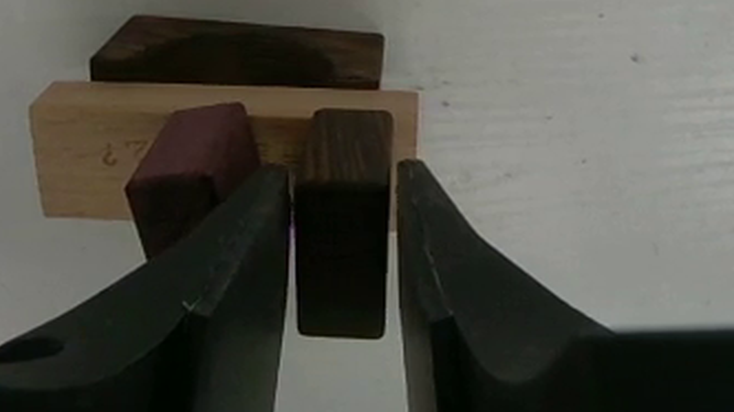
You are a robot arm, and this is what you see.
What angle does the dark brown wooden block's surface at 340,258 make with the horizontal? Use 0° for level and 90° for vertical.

2 degrees.

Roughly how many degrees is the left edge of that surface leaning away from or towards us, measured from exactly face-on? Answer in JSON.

{"direction": "away", "degrees": 4}

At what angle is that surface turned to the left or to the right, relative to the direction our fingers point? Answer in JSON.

{"direction": "left", "degrees": 1}

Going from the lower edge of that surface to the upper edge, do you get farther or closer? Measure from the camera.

Closer.

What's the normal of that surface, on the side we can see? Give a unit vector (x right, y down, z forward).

[-0.03, 0.48, -0.88]

